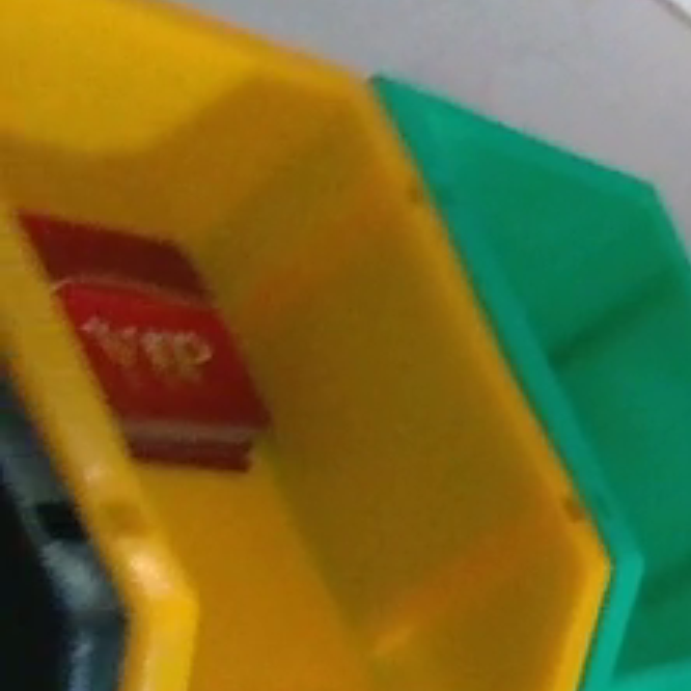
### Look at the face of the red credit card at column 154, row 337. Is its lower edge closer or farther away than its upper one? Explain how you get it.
Normal (right, down, forward): x=0.66, y=-0.44, z=-0.61
Result: closer

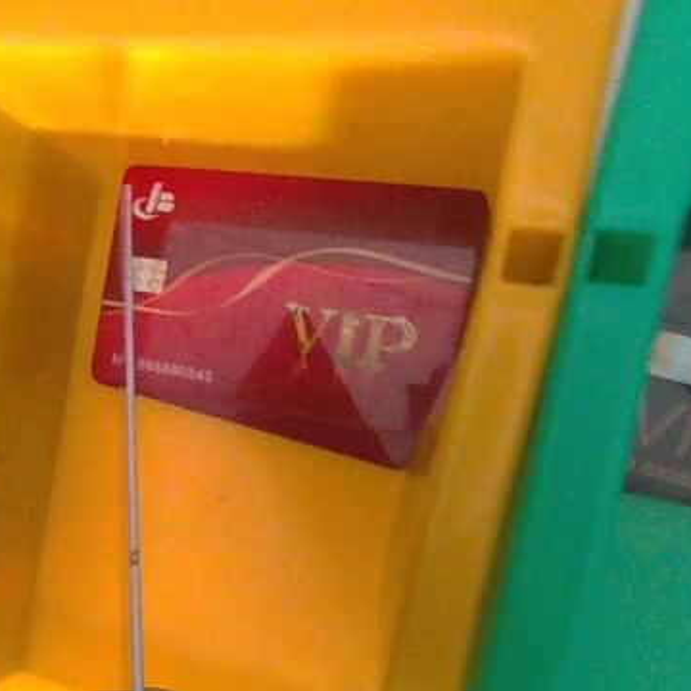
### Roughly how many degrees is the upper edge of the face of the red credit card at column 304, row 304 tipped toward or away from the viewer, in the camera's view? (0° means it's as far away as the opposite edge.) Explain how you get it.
Normal (right, down, forward): x=-0.13, y=-0.07, z=-0.99
Result: away from the viewer by 7°

